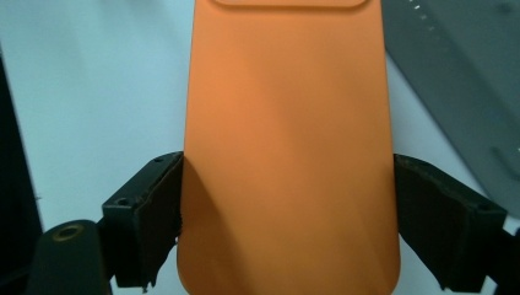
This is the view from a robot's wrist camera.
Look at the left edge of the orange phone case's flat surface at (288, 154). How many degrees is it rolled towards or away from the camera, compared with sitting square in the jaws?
1° away from the camera.

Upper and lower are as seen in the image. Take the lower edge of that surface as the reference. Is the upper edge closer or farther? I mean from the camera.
Farther.

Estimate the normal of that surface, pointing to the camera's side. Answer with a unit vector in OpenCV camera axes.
x=-0.02, y=-0.19, z=-0.98

